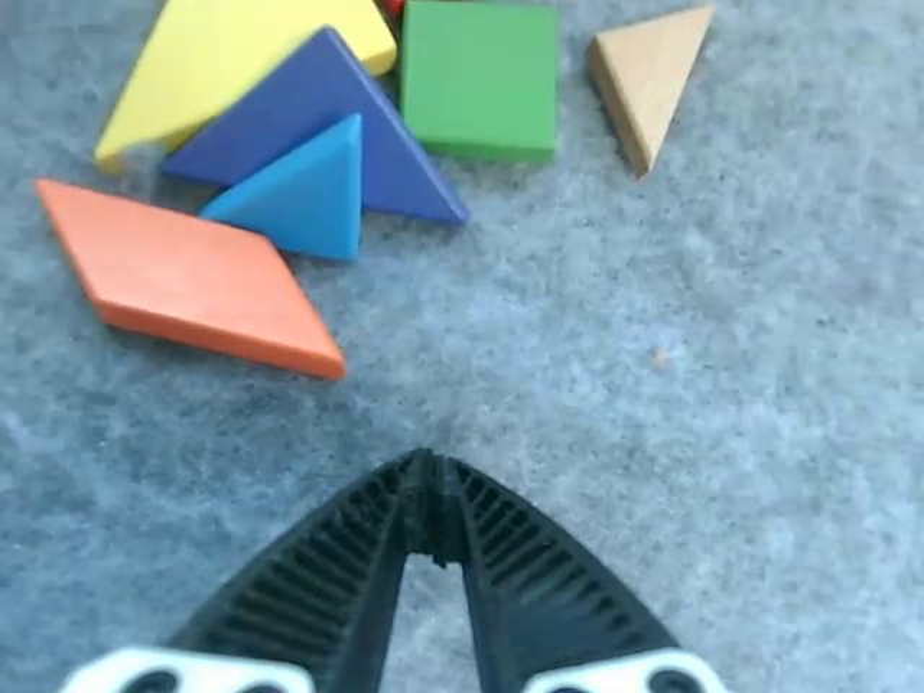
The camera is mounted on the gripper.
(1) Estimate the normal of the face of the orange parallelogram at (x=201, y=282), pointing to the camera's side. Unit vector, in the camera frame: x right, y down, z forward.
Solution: x=0.20, y=-0.41, z=-0.89
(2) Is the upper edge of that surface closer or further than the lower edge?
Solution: Further.
